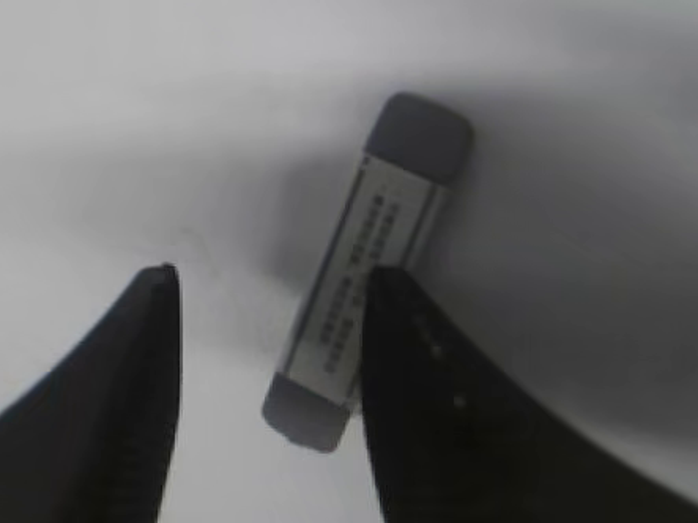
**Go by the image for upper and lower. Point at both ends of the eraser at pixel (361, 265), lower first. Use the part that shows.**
(279, 434) and (439, 105)

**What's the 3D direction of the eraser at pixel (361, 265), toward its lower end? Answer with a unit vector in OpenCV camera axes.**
(-0.41, 0.82, 0.39)

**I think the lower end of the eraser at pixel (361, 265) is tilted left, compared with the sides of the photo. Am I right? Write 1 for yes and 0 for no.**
1

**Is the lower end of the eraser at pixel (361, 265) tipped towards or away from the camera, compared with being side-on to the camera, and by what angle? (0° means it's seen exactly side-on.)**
Away from the camera by 24 degrees

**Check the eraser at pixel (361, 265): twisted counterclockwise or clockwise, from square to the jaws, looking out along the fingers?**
Clockwise

